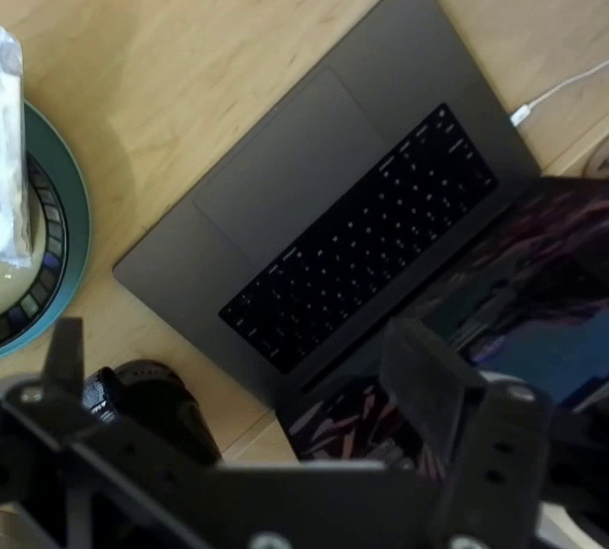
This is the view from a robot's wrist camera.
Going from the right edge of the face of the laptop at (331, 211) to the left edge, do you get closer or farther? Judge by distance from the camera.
closer
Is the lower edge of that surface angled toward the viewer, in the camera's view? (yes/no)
no
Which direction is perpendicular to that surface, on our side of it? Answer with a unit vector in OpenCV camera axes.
[0.41, 0.39, -0.83]
